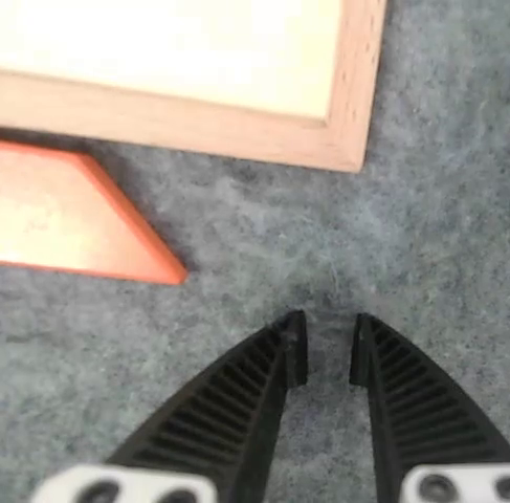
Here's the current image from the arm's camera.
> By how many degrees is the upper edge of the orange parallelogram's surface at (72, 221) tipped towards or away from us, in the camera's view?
Towards us by 9 degrees.
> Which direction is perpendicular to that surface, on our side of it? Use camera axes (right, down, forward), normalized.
x=-0.04, y=0.21, z=-0.98
